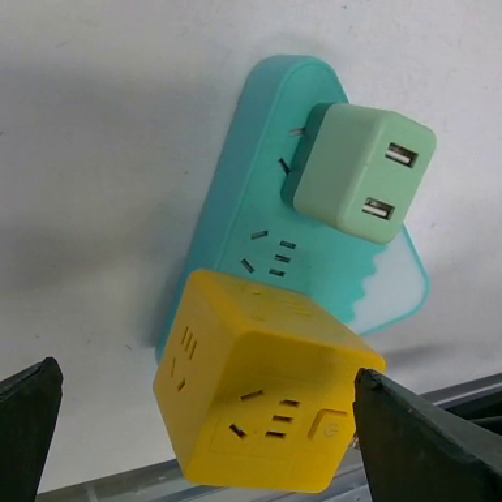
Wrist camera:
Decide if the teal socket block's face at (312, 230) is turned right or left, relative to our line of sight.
right
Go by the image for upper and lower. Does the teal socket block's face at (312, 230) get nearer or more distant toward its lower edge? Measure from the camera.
more distant
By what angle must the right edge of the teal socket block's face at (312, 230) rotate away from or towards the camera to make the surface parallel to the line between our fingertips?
turn it towards the camera by 21 deg
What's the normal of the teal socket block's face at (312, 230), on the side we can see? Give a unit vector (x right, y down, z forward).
x=0.39, y=0.31, z=-0.86
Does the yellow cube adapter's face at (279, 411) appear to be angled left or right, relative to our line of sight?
right
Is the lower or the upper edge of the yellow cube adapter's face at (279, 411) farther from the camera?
lower
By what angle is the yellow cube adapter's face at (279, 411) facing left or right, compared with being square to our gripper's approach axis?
right by 19 deg
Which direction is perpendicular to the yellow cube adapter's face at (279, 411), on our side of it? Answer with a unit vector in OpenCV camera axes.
x=0.33, y=0.26, z=-0.91
